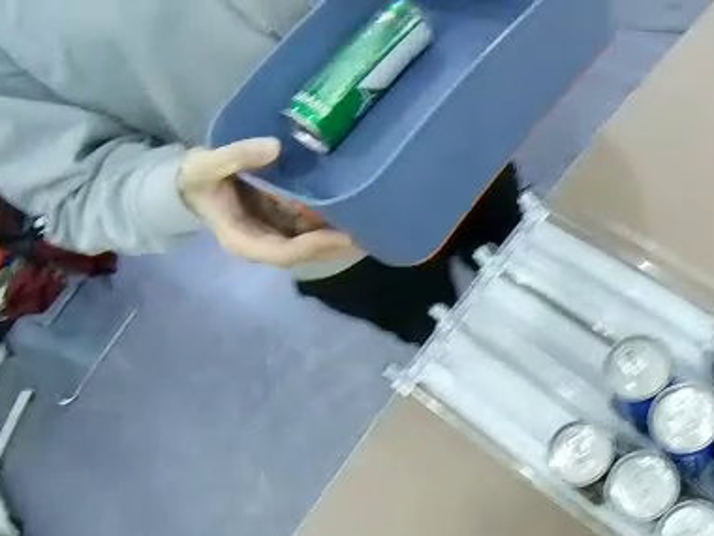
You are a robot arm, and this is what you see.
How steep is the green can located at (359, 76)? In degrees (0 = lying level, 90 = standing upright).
4 degrees.

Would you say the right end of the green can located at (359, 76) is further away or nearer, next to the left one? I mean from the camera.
Further away.

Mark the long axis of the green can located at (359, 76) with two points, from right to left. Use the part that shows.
(425, 16) and (296, 139)

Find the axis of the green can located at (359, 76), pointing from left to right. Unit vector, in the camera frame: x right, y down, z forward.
x=0.65, y=-0.75, z=0.11

